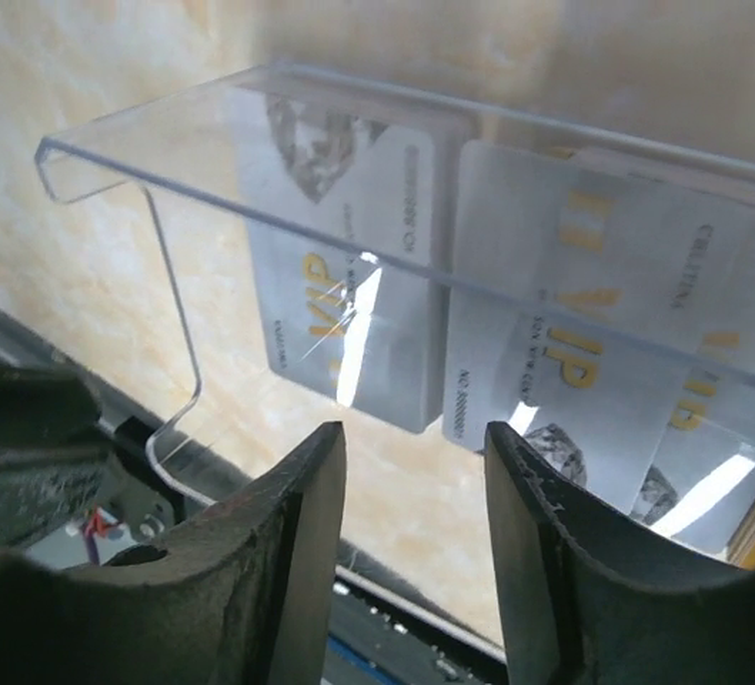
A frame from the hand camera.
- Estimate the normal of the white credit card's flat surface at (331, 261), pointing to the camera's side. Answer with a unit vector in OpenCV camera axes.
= x=-0.53, y=0.55, z=-0.65
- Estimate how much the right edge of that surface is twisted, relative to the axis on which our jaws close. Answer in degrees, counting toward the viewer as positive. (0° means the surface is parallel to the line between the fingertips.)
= 28
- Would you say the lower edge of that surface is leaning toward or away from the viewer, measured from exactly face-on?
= Away from the viewer
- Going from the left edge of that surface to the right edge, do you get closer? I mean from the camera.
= Yes
